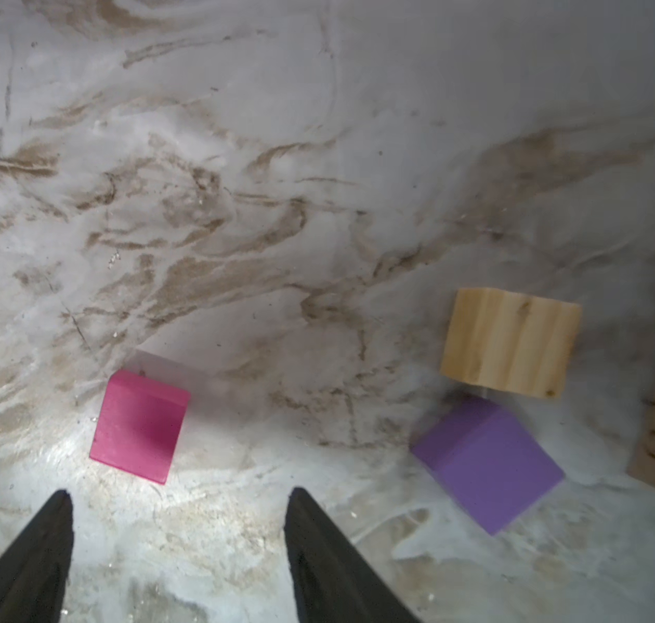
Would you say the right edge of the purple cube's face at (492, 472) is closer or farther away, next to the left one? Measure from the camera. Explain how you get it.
Normal (right, down, forward): x=0.25, y=0.05, z=-0.97
Result: Farther away
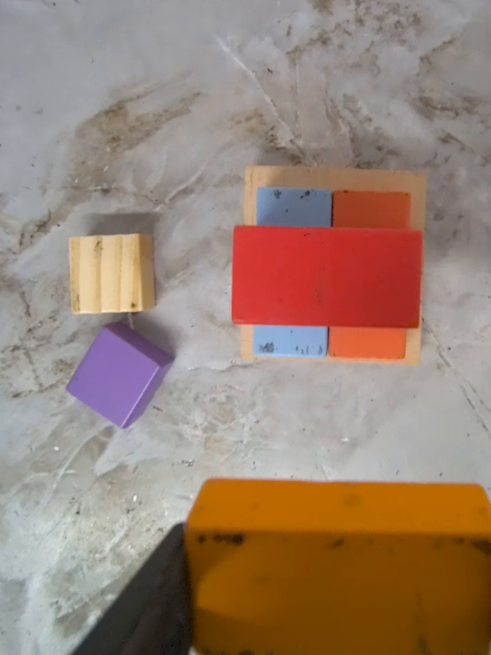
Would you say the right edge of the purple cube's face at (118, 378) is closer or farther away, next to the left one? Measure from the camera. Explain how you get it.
Normal (right, down, forward): x=-0.22, y=0.13, z=-0.97
Result: Closer
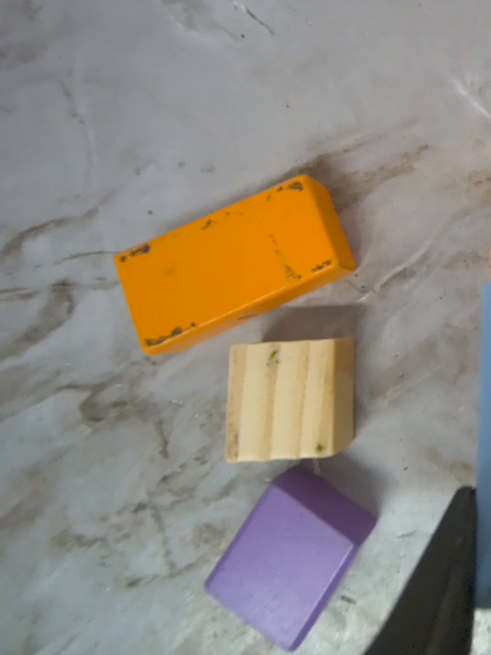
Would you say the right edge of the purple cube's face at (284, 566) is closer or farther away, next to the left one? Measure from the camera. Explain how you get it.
Normal (right, down, forward): x=-0.55, y=0.00, z=-0.83
Result: Closer
